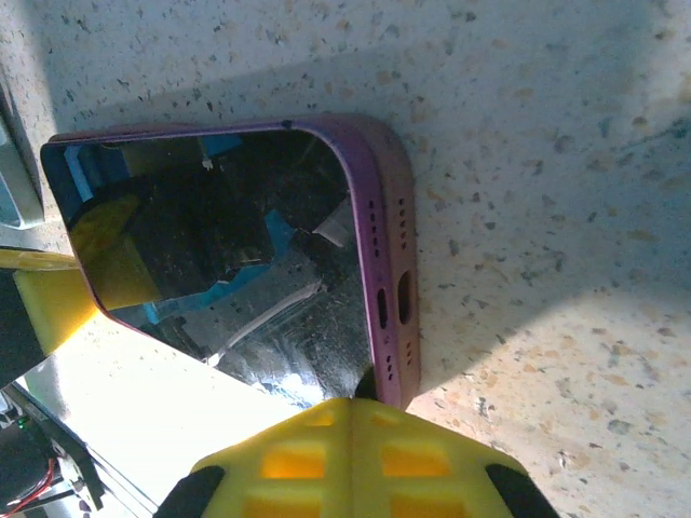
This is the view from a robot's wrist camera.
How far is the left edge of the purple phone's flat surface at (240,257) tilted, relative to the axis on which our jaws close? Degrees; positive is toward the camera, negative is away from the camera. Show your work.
Normal (right, down, forward): [-0.58, 0.30, -0.76]
Line between the fingertips: [1.00, -0.01, -0.01]
Result: -35
